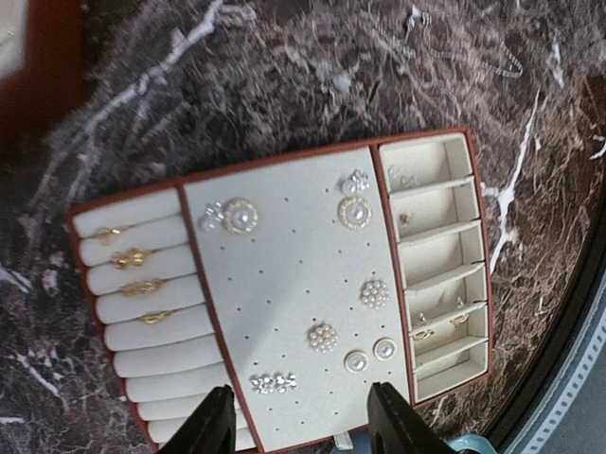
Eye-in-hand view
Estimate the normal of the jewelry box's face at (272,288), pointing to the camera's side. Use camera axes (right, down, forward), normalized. x=0.16, y=0.06, z=-0.99
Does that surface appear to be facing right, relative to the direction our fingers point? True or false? true
